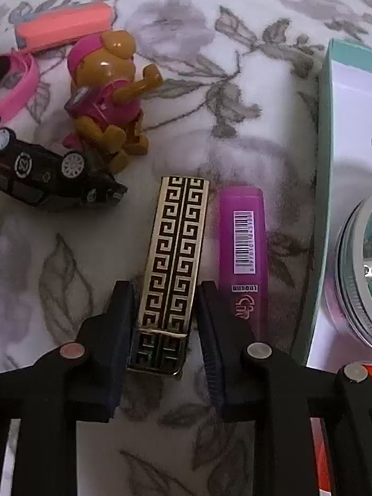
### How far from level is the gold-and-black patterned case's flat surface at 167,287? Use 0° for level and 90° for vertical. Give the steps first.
Normal (right, down, forward): [-0.05, -0.30, -0.95]
Up: [-0.04, -0.30, -0.95]
Result: 1°

